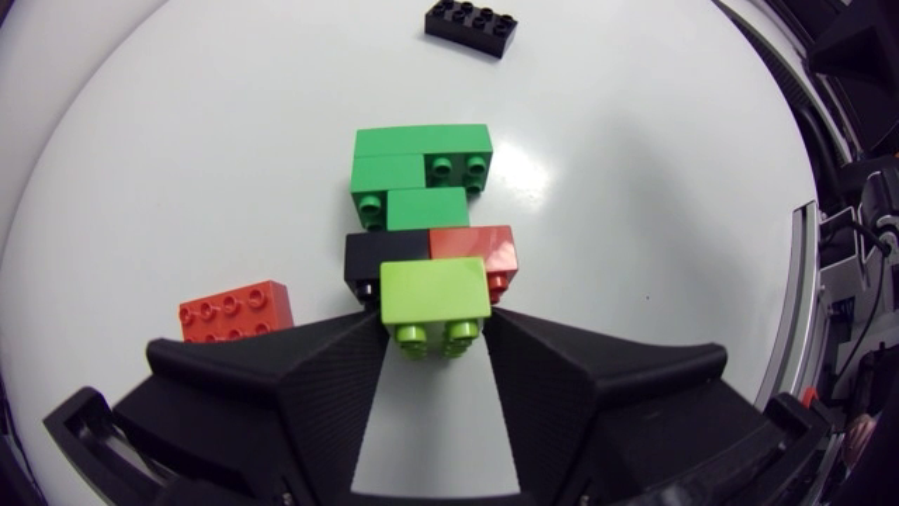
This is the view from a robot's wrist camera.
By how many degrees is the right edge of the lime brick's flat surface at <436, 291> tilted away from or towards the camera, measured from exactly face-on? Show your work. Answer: Normal (right, down, forward): (0.05, -0.38, -0.92)
Result: away by 1 degree
